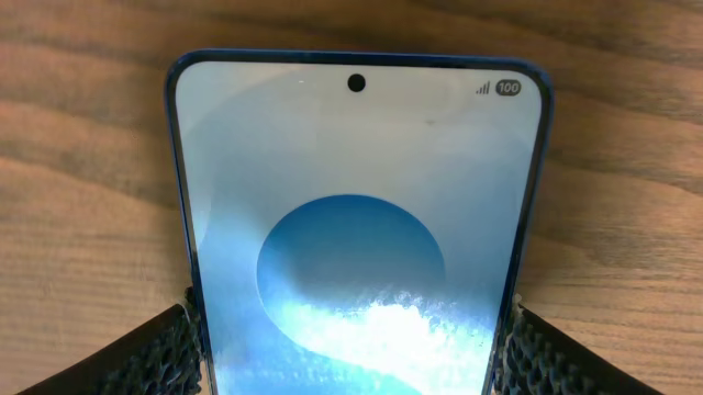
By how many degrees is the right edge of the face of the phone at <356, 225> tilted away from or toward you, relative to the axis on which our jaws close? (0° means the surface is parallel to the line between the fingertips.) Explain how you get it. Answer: Normal (right, down, forward): x=-0.04, y=0.34, z=-0.94
Line between the fingertips: x=1.00, y=0.01, z=-0.01
Result: toward by 2 degrees
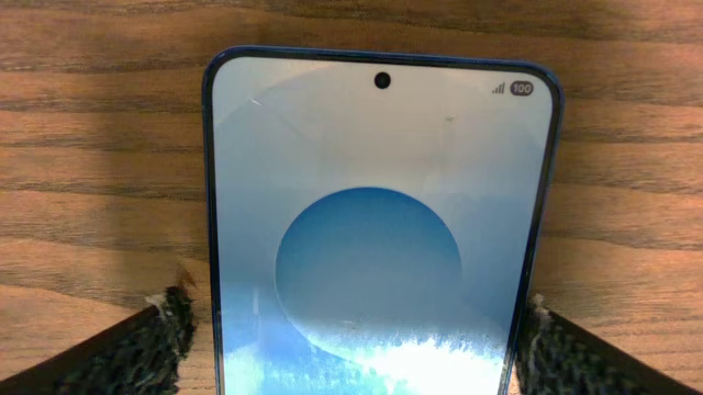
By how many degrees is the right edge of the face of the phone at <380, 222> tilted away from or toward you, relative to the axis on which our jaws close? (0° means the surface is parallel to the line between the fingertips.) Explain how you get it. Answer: Normal (right, down, forward): x=0.00, y=0.24, z=-0.97
Line between the fingertips: x=1.00, y=0.01, z=-0.01
Result: away by 1 degree
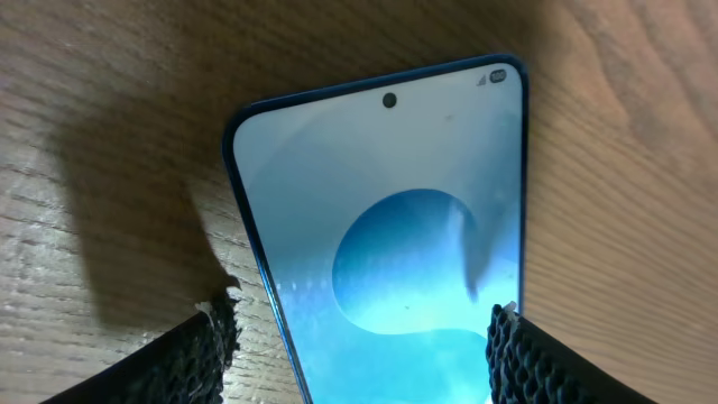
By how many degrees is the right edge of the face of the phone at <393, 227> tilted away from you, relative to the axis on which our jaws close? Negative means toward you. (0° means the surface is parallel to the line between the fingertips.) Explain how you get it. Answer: Normal (right, down, forward): x=0.29, y=0.34, z=-0.89
Line between the fingertips: x=1.00, y=0.01, z=-0.01
Result: 18
